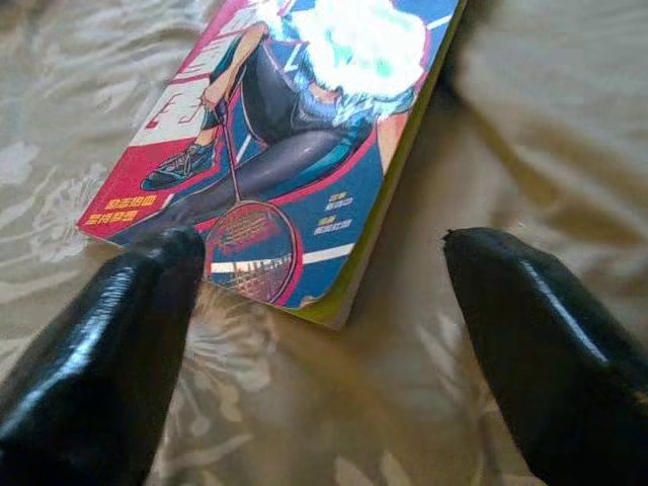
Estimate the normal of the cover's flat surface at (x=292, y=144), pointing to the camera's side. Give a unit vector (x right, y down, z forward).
(-0.34, -0.43, -0.84)
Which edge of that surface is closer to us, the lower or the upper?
Lower.
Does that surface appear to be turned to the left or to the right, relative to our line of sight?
Left.
